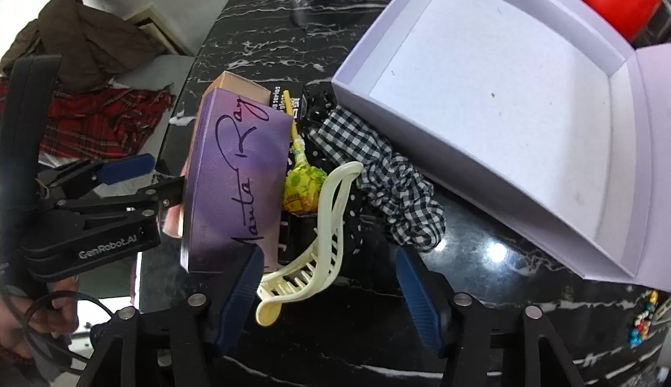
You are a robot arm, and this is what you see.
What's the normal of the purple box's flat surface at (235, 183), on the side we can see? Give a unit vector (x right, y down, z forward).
x=0.69, y=-0.04, z=-0.72
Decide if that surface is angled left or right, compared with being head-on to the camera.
right
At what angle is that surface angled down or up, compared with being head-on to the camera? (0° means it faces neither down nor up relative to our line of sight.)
up by 4 deg
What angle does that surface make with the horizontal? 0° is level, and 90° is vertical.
54 deg
